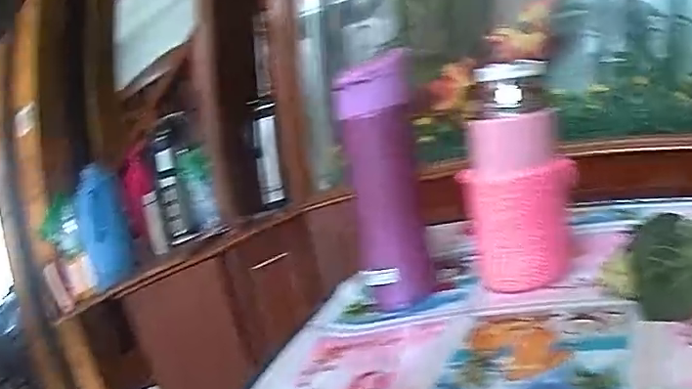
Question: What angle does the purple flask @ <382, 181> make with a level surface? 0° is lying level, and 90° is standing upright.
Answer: 90°

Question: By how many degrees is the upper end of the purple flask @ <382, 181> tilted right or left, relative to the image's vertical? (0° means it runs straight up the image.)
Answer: 9° left

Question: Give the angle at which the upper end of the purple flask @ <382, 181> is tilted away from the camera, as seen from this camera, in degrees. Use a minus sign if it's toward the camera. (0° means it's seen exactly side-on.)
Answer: -8

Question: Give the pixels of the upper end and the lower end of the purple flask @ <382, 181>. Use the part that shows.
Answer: <369, 55> and <407, 307>

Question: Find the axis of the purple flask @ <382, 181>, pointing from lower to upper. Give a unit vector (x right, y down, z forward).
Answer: (-0.25, -0.96, -0.13)

